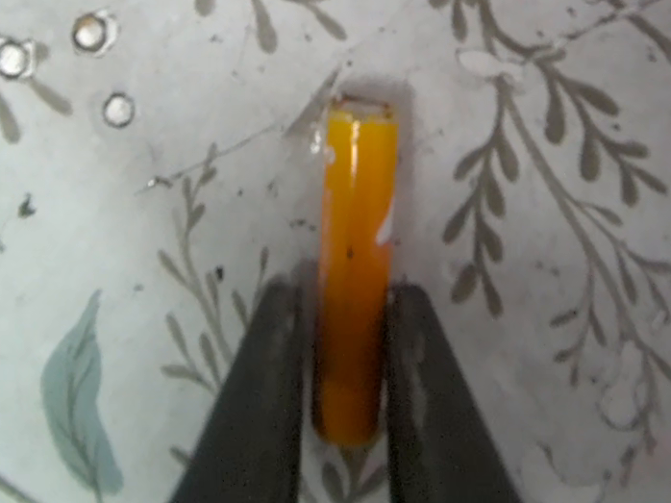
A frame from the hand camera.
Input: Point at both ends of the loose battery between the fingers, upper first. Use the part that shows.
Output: (366,101) and (343,452)
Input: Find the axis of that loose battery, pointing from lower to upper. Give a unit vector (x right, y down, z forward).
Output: [0.06, -0.89, -0.46]
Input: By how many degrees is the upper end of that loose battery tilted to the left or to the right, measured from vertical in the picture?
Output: 4 degrees right
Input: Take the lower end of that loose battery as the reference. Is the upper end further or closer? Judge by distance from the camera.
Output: closer
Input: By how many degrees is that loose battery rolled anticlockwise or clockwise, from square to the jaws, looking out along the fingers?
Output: 4 degrees clockwise
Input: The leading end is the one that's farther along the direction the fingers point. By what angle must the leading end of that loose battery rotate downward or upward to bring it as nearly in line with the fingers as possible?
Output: turn it 67 degrees down
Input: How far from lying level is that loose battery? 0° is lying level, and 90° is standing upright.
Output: 4 degrees
